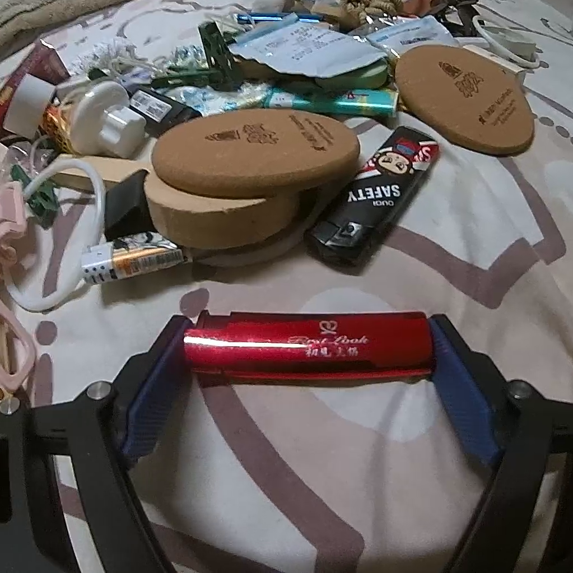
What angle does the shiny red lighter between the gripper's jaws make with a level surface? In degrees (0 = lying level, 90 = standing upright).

3 degrees

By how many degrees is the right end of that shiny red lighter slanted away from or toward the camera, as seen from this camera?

2 degrees toward

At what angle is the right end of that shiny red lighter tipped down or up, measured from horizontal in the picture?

1 degree up

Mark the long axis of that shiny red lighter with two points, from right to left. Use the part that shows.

(x=433, y=341) and (x=183, y=347)

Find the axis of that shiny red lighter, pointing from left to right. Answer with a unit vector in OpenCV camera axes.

[1.00, -0.02, -0.08]

